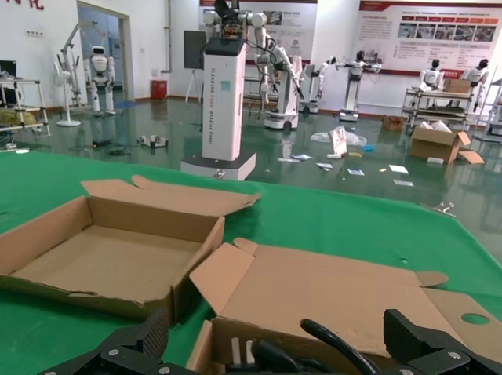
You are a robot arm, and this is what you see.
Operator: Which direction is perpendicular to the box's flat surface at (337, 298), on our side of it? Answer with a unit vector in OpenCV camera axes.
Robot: (0.10, -0.98, -0.16)
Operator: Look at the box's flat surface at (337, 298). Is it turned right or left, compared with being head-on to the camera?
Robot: right
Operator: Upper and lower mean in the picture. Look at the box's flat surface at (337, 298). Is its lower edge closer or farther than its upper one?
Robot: closer
